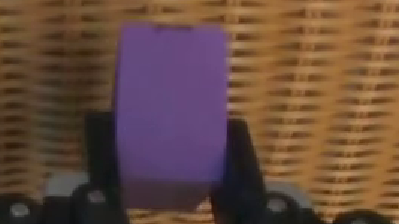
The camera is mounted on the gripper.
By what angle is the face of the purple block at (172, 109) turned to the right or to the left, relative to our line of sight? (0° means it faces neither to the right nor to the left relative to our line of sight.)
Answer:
6 deg right.
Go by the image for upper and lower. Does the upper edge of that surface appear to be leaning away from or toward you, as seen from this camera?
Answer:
Away.
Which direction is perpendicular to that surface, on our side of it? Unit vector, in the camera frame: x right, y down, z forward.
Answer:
[0.13, -0.40, -0.91]
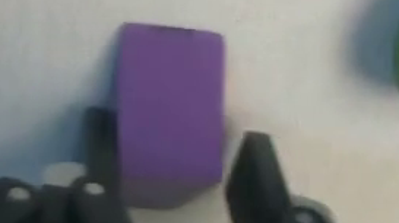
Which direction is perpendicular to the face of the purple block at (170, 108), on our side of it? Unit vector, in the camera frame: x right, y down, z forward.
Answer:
[0.31, -0.16, -0.94]
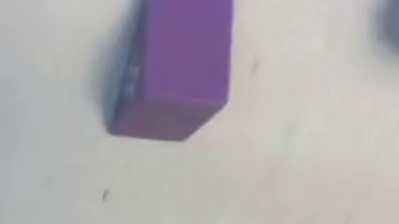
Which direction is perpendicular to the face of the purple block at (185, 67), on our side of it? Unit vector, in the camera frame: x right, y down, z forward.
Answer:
[0.22, -0.34, -0.92]
